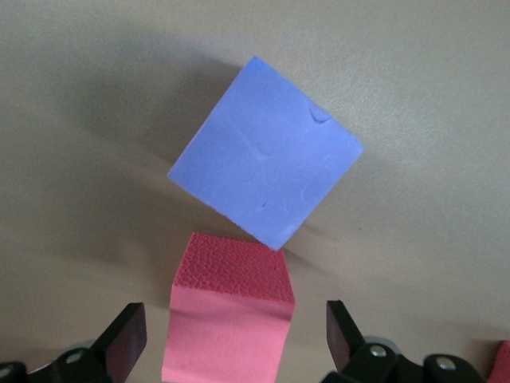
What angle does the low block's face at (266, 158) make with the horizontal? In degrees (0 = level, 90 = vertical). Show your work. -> Normal (right, down, forward): [0.01, 0.29, -0.96]
Up: [0.01, 0.30, -0.96]
Result: 0°
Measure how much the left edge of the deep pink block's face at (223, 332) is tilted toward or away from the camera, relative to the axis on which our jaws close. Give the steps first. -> Normal (right, down, forward): [0.00, 0.27, -0.96]
Line between the fingertips: [1.00, -0.01, 0.00]
Result: 0°
